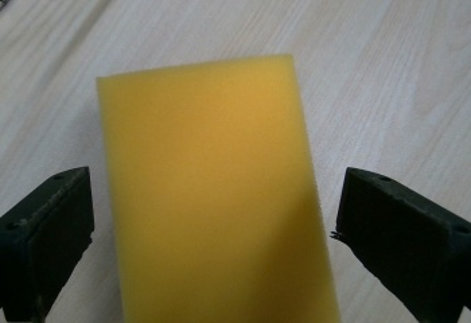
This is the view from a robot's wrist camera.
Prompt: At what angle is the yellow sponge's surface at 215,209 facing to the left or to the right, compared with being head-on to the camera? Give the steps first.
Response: Normal (right, down, forward): (0.20, -0.11, -0.97)
Result: 8° right

